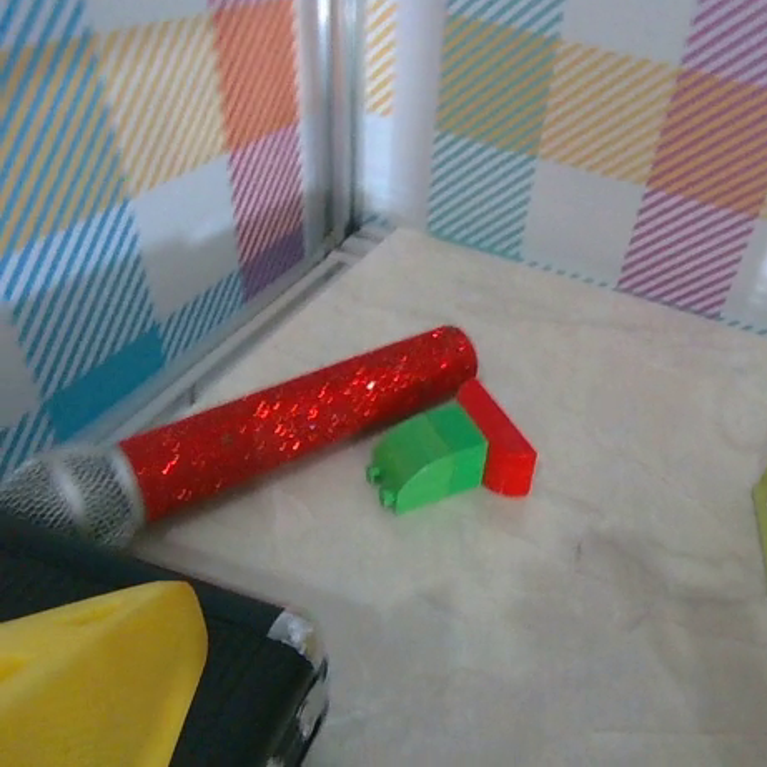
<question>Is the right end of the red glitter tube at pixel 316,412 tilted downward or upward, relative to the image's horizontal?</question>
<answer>upward</answer>
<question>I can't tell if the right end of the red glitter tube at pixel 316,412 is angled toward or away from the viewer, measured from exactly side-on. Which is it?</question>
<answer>away from the viewer</answer>
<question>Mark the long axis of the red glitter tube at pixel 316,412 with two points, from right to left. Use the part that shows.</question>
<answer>474,352 and 131,482</answer>
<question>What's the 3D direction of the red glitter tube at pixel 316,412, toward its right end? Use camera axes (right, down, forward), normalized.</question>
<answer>x=0.83, y=-0.32, z=0.45</answer>
